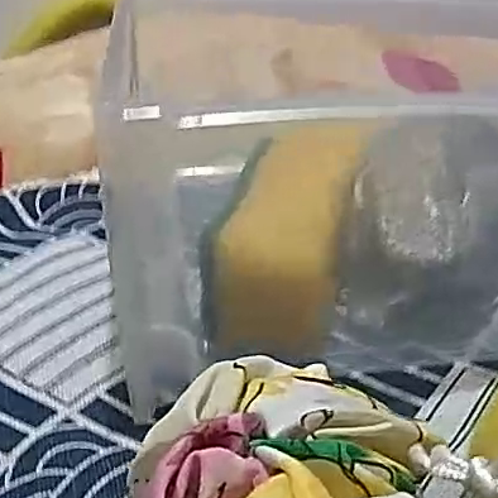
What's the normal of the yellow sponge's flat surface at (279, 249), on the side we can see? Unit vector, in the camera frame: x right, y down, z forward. (0.16, 0.51, -0.84)
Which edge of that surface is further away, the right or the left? Right.
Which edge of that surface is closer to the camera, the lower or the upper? Upper.
